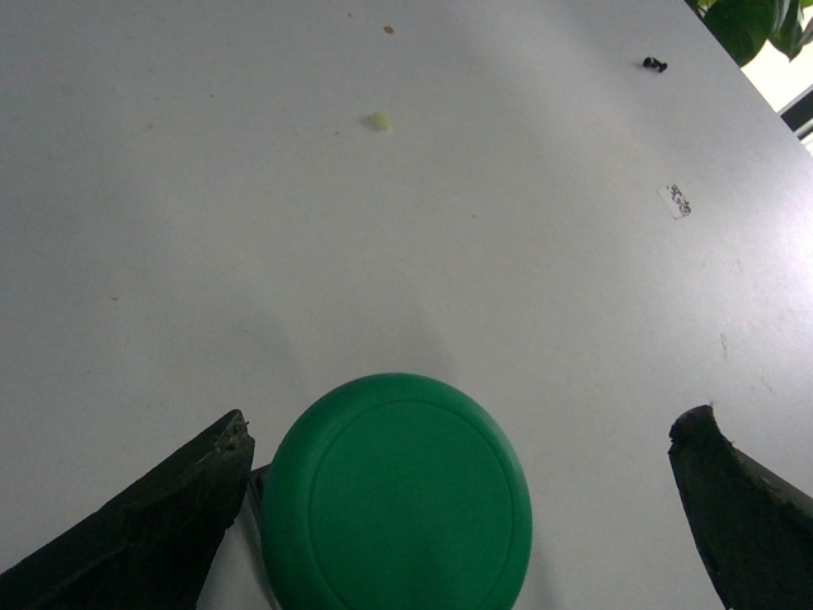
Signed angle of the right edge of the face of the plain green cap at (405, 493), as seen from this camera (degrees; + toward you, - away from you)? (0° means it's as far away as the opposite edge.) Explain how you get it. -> Normal (right, down, forward): [0.24, -0.32, -0.91]
Result: -14
